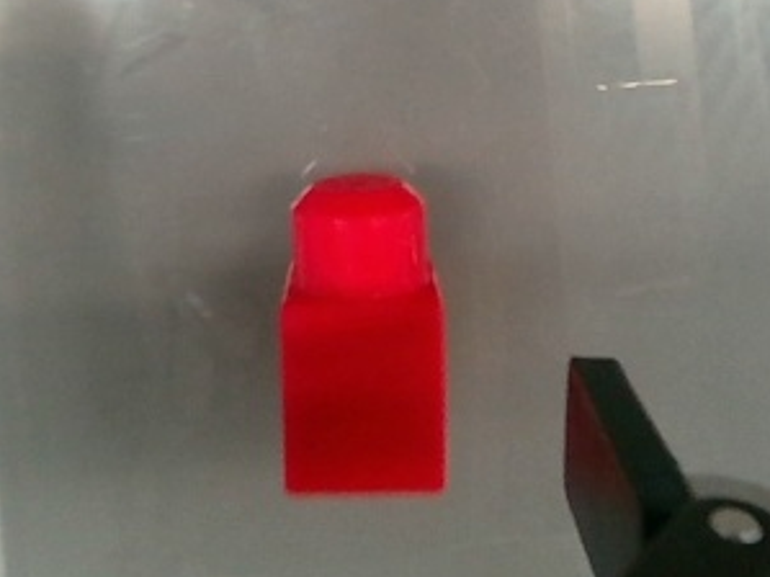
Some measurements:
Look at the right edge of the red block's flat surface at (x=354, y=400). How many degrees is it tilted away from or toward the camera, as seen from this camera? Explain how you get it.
Normal (right, down, forward): [0.04, 0.26, -0.96]
Result: 0°
